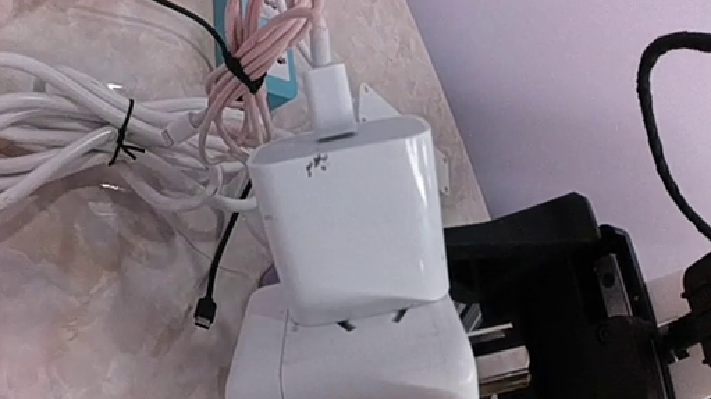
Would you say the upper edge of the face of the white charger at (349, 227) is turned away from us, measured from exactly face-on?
No

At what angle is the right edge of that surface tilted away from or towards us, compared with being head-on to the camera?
Towards by 1 degree

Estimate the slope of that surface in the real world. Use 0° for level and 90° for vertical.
64 degrees

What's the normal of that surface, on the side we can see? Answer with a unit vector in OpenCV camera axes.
[-0.01, 0.29, -0.96]

